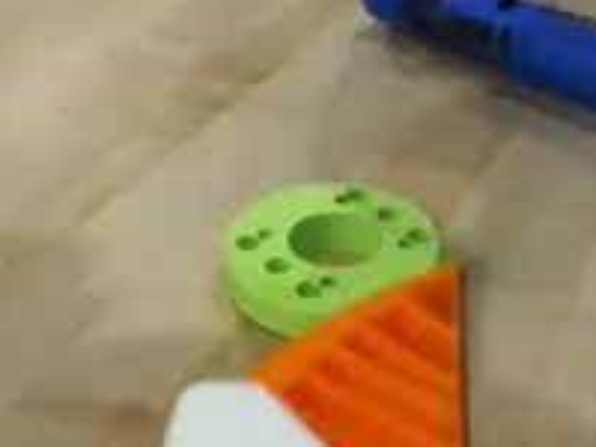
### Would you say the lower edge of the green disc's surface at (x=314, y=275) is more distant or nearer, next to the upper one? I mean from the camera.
nearer

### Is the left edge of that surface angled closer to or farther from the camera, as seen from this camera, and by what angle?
0 degrees

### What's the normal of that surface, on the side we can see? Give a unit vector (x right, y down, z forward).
x=-0.01, y=-0.82, z=-0.58

